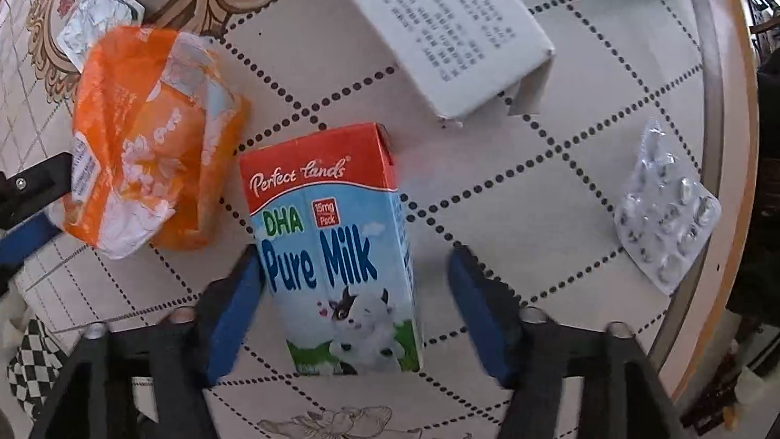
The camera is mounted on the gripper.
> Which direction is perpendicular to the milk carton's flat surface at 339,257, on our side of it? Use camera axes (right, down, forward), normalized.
(-0.09, 0.21, -0.97)
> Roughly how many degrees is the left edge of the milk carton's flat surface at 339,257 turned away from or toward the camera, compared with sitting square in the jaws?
11 degrees away.
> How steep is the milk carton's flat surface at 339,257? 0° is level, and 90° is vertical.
0 degrees.
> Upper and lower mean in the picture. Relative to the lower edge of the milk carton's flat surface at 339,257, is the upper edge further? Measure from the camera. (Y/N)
N
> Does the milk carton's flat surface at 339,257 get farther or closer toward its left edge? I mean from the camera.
Farther.
